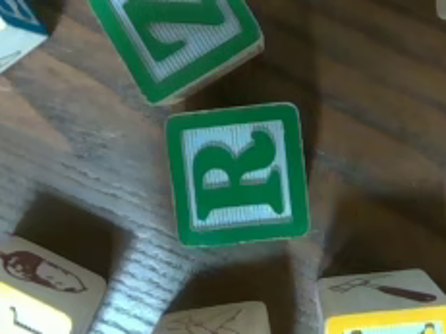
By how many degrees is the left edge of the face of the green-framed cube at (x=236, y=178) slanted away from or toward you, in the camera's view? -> 3° away
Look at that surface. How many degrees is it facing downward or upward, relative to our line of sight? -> 7° down
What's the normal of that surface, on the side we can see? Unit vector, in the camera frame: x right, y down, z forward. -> x=-0.07, y=0.10, z=-0.99
